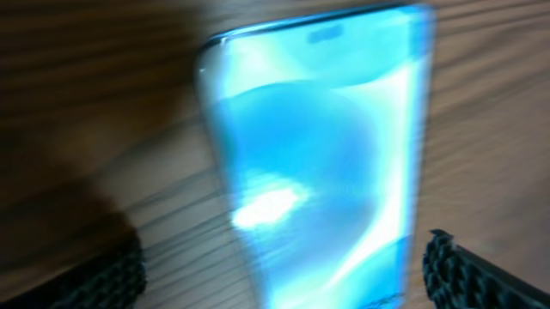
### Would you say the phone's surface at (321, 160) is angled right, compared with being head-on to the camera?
Yes

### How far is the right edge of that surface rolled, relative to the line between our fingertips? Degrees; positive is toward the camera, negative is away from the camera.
-20

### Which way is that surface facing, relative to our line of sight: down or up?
Down

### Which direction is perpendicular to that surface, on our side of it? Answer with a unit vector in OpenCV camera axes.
[0.33, 0.38, -0.87]

